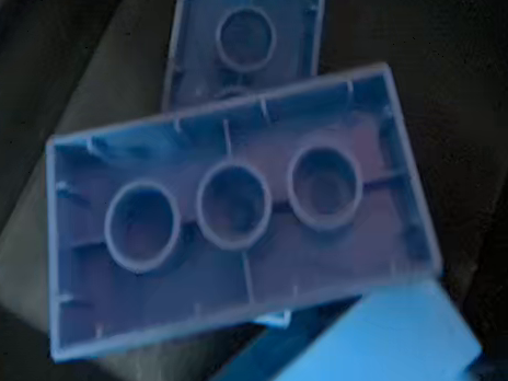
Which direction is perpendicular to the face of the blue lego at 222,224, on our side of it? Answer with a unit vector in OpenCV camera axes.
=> [0.01, 0.07, -1.00]
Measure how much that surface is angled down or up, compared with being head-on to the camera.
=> 6 deg down
